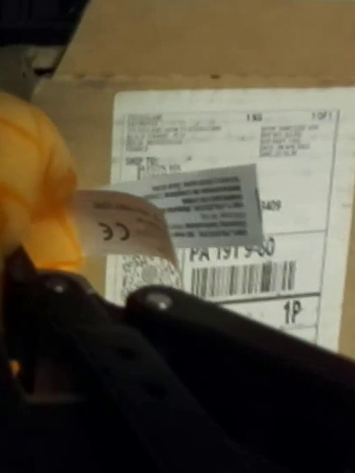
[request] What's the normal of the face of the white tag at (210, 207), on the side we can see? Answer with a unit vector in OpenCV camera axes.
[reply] [0.56, 0.16, -0.81]
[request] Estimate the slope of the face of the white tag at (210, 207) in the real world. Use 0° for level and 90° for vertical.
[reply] 9°
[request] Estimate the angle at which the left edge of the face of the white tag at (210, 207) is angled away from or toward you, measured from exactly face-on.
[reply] toward me by 37°
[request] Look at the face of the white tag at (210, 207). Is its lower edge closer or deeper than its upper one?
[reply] deeper
